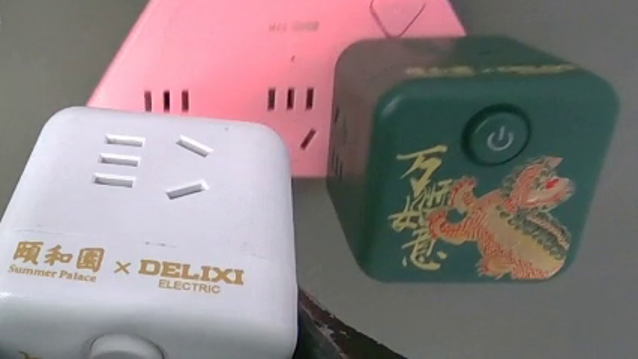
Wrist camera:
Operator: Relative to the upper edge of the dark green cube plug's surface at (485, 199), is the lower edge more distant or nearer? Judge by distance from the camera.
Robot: more distant
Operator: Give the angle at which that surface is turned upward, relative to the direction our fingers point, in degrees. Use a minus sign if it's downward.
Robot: 24
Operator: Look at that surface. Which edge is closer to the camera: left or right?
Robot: the left edge
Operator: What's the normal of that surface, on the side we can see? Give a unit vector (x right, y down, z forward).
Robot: (0.13, 0.39, -0.91)
